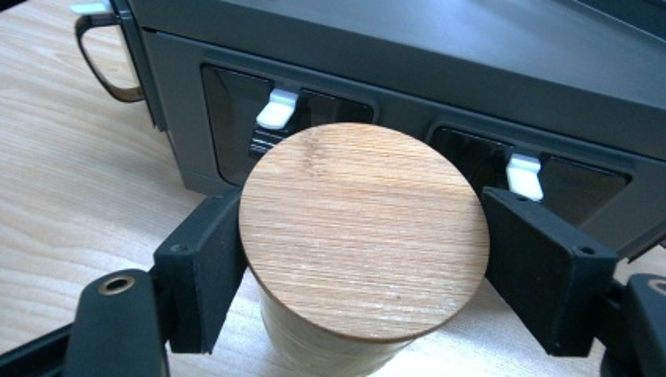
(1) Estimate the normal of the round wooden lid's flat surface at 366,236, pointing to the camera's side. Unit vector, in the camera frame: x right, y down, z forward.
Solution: x=0.09, y=-0.53, z=-0.84
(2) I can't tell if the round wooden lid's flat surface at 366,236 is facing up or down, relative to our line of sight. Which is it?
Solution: Up.
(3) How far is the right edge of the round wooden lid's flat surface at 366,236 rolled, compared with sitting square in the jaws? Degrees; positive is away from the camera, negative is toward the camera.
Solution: 5
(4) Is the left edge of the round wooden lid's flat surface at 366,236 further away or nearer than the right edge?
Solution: Nearer.
